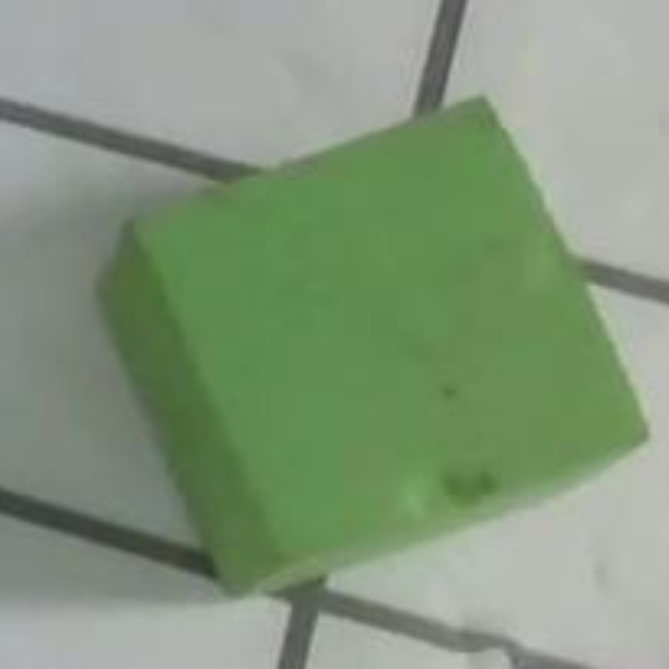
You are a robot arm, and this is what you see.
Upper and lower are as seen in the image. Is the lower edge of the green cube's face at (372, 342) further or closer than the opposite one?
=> closer
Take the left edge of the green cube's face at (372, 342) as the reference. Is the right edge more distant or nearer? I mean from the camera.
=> more distant
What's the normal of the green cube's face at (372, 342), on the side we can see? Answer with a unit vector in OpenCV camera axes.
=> (0.17, -0.21, -0.96)
